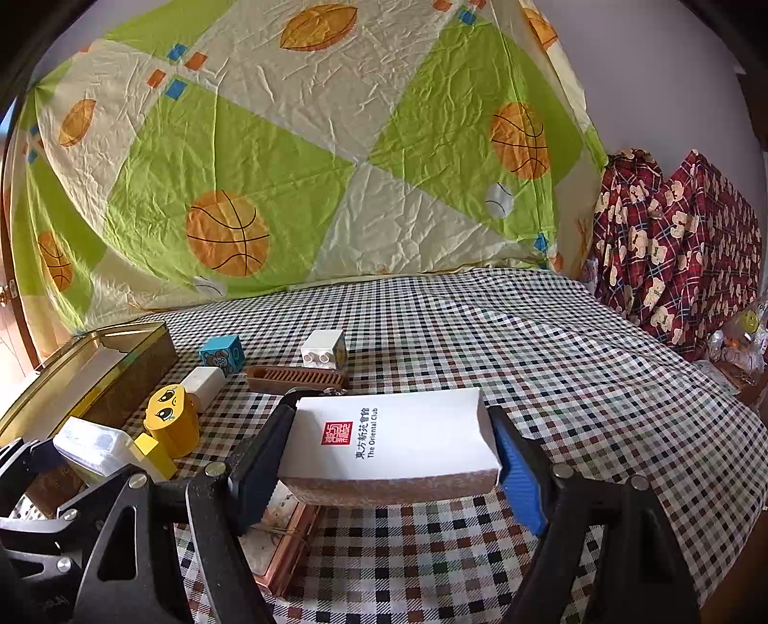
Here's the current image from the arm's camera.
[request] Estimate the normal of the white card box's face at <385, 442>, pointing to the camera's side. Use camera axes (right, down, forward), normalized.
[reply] [-0.14, -0.86, -0.50]
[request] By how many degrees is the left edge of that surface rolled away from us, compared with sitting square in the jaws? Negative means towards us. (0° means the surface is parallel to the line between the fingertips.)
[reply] 8
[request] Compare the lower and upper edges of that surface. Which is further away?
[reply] the upper edge
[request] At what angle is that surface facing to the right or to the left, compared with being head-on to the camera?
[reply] to the left by 10°
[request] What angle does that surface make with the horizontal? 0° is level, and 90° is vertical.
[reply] 9°
